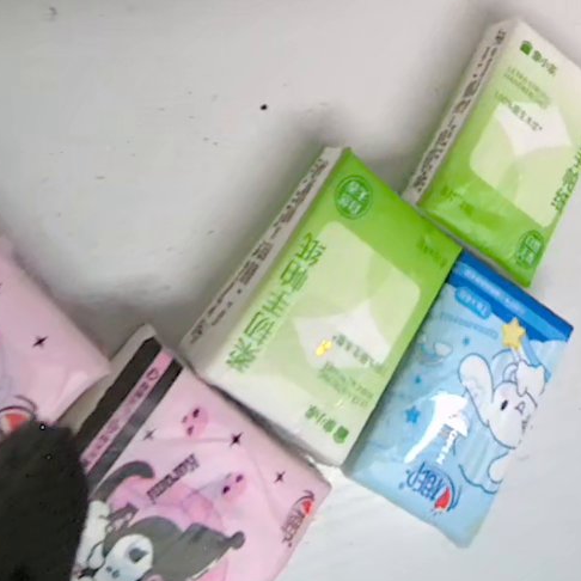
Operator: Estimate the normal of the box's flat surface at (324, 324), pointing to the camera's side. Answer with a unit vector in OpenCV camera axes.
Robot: [0.24, 0.18, -0.95]
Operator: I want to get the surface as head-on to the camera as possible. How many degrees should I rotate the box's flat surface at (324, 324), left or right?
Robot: Turn it left by 17 degrees.
